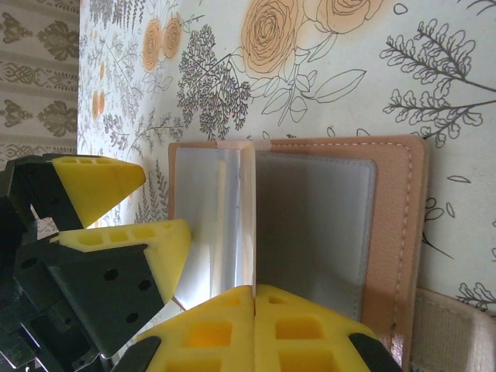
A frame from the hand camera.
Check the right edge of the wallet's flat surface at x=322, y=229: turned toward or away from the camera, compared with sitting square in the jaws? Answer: Toward
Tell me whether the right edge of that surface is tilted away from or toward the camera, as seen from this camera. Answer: Toward
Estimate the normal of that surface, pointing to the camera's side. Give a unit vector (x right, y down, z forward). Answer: (-0.78, 0.01, -0.62)
